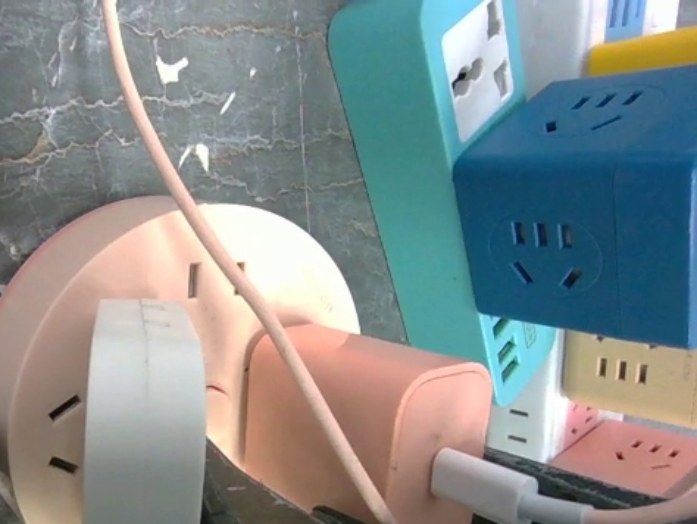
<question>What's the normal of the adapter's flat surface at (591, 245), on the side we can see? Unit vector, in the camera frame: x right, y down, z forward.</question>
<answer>x=-0.59, y=0.51, z=-0.63</answer>
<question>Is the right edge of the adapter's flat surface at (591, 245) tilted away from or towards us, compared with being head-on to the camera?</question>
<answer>towards</answer>
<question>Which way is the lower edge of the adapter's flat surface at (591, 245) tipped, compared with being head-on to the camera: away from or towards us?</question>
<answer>away</answer>
